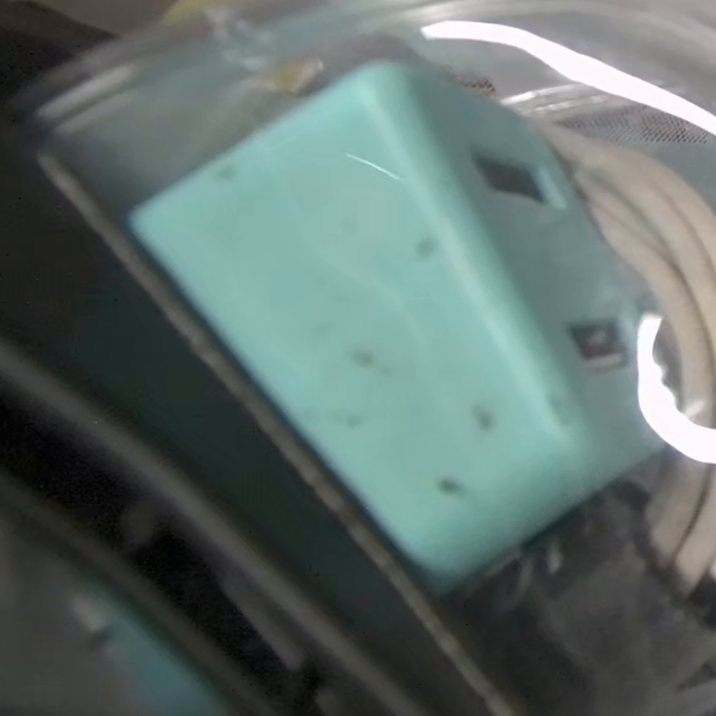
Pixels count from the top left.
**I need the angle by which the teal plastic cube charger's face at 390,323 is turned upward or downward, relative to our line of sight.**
0°

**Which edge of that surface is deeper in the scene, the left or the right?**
left

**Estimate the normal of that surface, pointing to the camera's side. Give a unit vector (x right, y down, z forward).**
x=-0.59, y=0.04, z=-0.81

